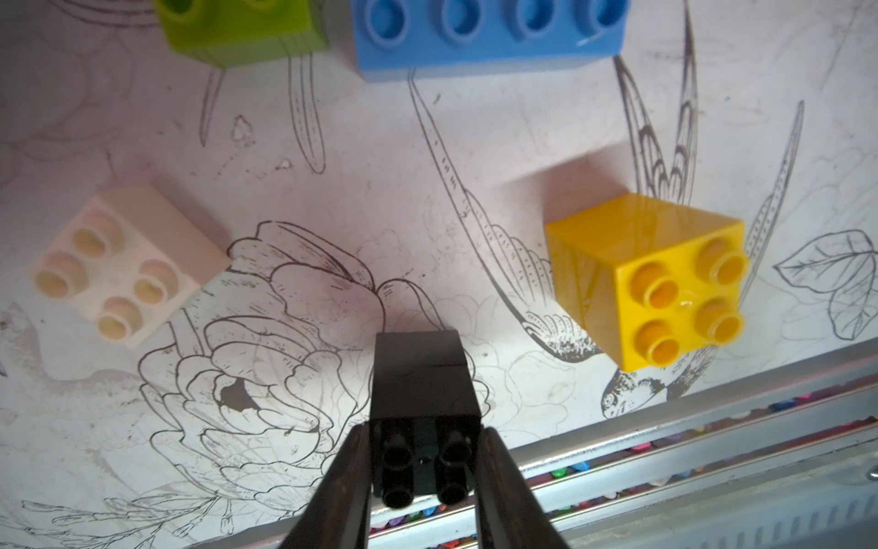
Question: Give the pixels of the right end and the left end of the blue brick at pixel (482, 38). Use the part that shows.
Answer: (625, 33) and (355, 43)

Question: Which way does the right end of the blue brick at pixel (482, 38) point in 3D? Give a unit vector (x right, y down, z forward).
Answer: (0.99, -0.07, 0.09)

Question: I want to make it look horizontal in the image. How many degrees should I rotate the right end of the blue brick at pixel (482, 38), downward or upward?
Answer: Turn it downward by 2 deg

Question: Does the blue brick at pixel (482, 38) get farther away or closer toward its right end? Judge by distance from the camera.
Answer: Farther away

